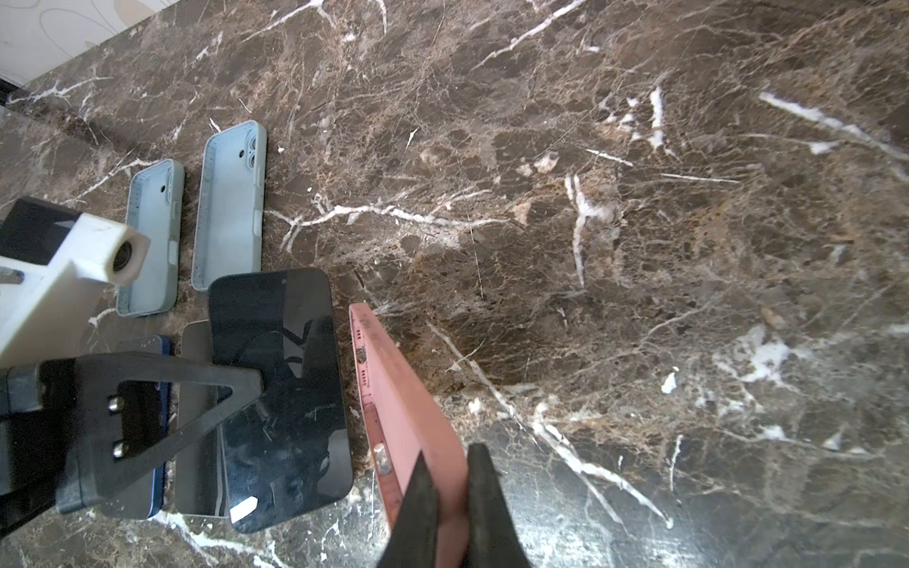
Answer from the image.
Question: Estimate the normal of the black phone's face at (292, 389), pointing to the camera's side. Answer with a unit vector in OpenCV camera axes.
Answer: [0.30, -0.15, -0.94]

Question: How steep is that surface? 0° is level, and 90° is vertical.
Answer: 35 degrees

